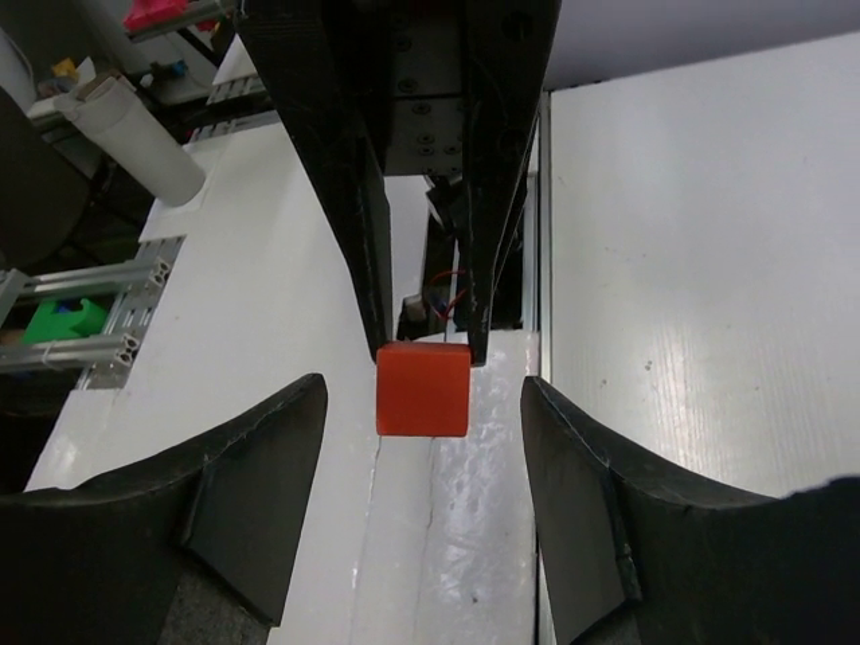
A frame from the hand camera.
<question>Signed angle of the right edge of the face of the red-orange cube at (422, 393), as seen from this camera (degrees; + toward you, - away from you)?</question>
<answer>4</answer>
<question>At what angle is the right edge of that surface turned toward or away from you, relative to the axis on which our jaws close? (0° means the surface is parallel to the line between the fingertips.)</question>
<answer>1 degree toward me</answer>
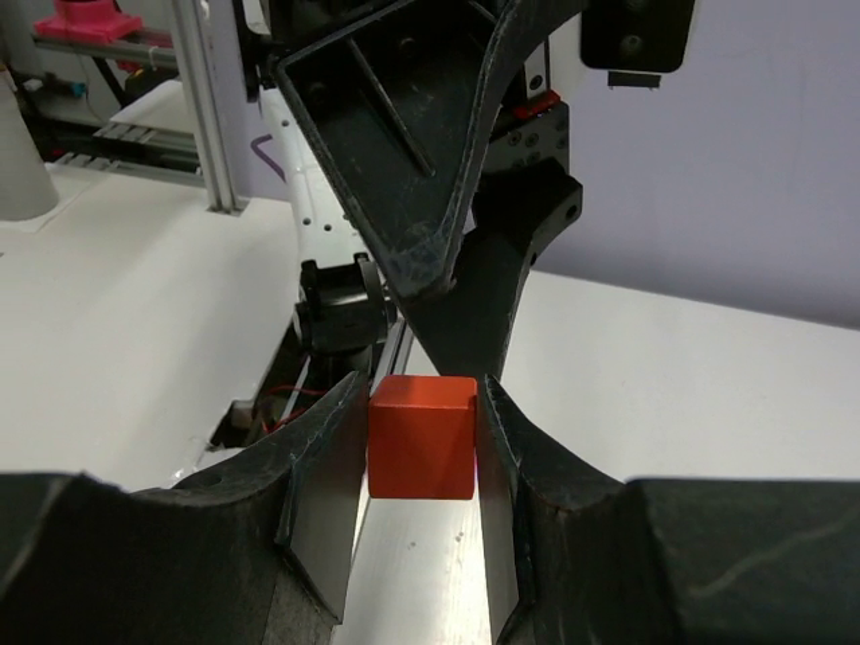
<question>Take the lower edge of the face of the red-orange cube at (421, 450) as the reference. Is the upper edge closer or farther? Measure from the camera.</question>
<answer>closer</answer>
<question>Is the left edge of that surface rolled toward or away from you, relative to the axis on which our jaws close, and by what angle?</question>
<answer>1 degree away from me</answer>
